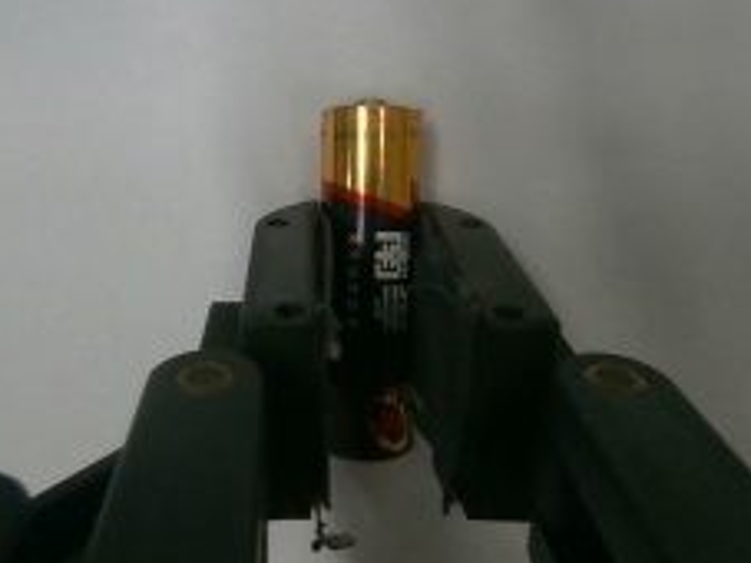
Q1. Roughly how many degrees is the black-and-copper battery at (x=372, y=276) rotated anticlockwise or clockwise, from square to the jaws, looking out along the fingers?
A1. 1° anticlockwise

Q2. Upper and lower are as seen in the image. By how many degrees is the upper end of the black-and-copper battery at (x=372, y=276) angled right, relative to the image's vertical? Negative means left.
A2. 0

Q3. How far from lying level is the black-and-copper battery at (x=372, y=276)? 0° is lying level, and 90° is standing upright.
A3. 3°

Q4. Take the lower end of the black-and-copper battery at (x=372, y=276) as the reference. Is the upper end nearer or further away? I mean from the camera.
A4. nearer

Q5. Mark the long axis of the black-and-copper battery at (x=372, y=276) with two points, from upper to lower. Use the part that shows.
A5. (x=373, y=100) and (x=371, y=458)

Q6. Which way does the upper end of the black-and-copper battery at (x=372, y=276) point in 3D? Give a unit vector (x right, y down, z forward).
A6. [0.01, -0.99, -0.15]

